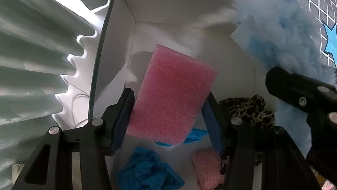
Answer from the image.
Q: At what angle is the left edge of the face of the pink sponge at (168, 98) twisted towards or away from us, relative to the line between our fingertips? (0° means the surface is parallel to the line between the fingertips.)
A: 2 degrees towards us
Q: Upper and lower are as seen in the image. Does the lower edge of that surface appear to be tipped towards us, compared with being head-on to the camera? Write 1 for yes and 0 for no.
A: 0
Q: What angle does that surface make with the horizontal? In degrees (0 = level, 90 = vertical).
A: 14 degrees
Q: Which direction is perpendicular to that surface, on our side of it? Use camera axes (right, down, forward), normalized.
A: [0.07, 0.31, -0.95]
